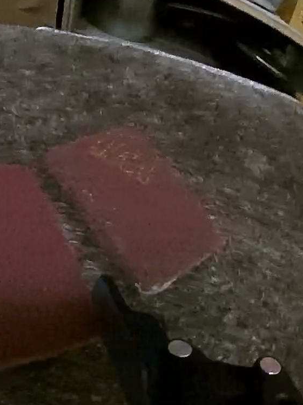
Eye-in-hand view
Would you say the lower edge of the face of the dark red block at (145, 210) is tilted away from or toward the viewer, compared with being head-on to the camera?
Toward
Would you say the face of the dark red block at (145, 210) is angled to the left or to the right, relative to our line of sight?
Right
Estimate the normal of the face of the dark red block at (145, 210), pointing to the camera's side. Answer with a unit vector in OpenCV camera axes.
[0.39, -0.56, -0.73]
